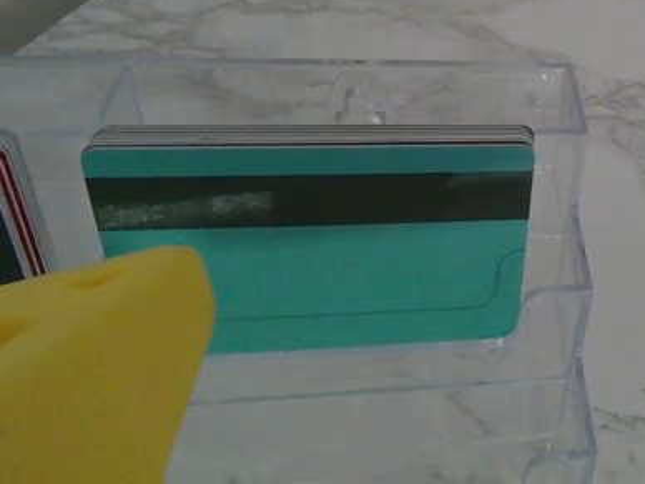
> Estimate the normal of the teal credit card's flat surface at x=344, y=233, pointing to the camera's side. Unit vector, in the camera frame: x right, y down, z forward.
(-0.08, 0.56, -0.83)
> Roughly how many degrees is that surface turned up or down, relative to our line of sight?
33° down
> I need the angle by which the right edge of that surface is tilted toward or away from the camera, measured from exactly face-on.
4° toward the camera
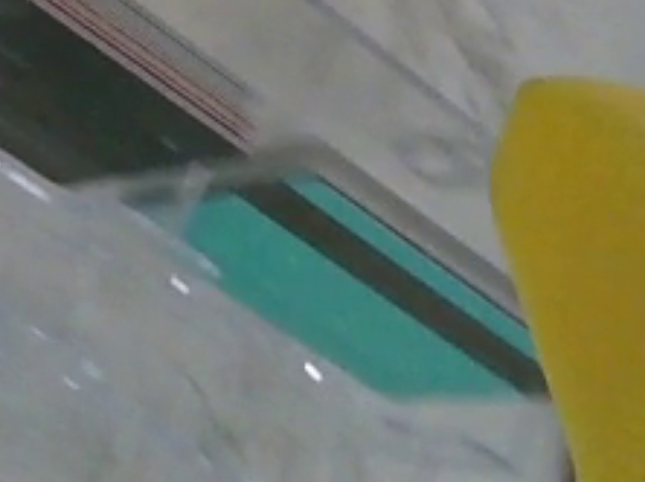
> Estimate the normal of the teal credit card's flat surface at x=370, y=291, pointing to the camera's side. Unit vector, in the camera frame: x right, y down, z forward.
(-0.11, 0.88, -0.46)
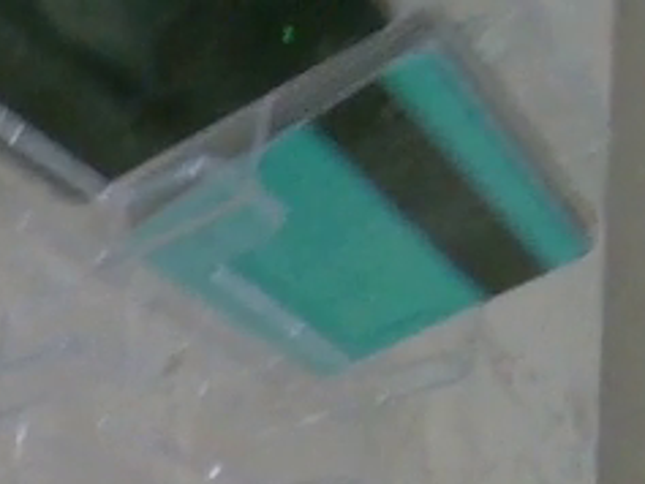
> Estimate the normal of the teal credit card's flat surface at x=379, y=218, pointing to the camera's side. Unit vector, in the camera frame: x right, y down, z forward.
(0.31, 0.79, -0.53)
